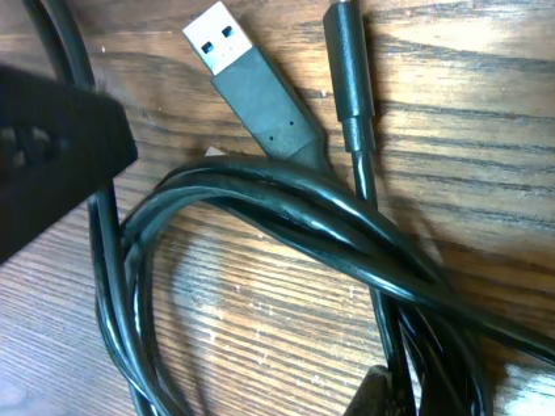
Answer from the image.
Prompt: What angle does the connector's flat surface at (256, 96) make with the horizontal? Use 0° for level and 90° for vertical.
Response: 22°

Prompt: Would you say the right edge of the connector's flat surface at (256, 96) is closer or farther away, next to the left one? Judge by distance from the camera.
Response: closer

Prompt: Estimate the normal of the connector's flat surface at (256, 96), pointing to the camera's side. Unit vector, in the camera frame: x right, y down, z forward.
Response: [-0.35, 0.13, -0.93]

